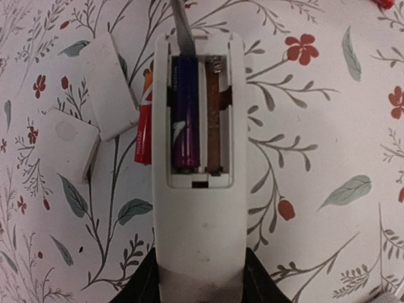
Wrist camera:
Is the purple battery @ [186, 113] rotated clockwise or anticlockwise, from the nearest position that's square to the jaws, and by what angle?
anticlockwise by 1 deg

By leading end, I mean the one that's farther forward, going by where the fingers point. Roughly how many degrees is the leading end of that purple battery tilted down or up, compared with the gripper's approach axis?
up by 63 deg

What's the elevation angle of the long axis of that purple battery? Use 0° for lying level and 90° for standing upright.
1 deg

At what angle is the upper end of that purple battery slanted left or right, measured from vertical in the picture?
0 deg

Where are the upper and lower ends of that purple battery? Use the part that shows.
[186, 55] and [186, 172]

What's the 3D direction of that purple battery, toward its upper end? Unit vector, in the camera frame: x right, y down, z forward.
(-0.01, -1.00, 0.01)

